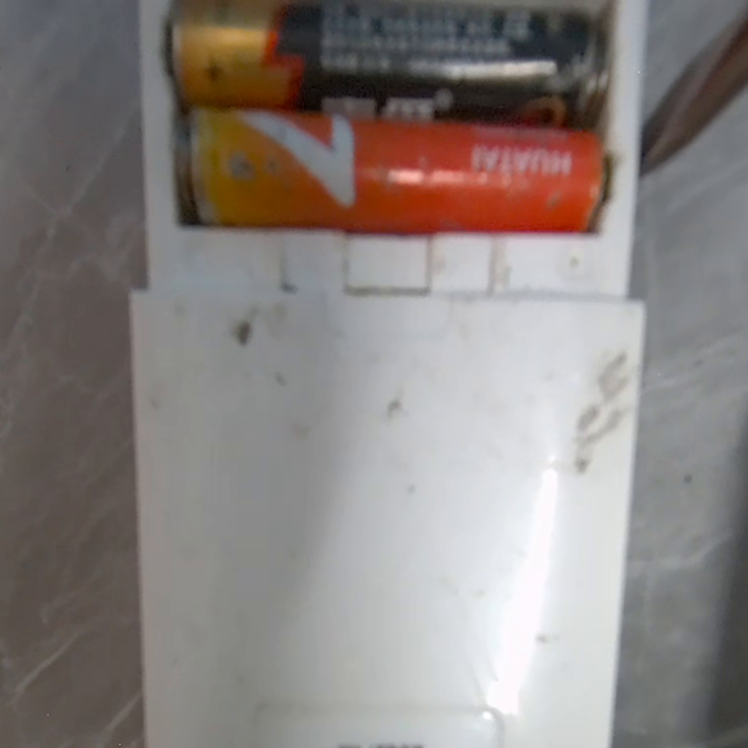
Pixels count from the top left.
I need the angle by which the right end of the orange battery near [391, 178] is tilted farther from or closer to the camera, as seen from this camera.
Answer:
1° farther from the camera
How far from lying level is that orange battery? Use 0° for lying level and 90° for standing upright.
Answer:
21°
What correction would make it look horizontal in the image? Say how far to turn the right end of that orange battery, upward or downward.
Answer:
turn it 2° upward
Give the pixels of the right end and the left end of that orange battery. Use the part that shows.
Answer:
[606, 186] and [177, 169]
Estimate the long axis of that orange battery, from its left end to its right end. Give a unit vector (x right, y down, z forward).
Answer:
[1.00, 0.03, 0.01]
